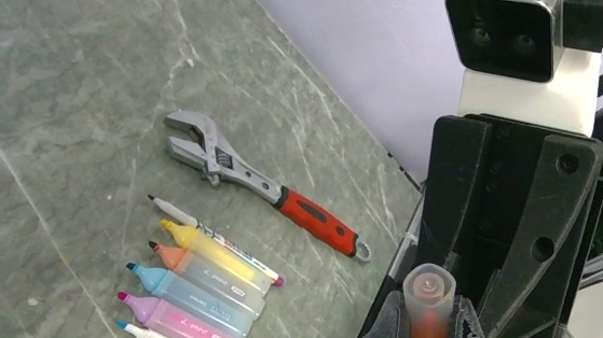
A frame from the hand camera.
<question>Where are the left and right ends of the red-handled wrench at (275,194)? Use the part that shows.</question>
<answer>(161,121) and (371,256)</answer>
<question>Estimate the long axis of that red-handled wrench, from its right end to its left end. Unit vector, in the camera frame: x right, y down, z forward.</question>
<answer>(-0.77, -0.56, -0.30)</answer>
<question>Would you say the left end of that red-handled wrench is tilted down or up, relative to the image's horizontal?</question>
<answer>Up</answer>
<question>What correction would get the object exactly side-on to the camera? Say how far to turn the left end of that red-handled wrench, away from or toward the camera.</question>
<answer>Turn it away from the camera by 18°</answer>
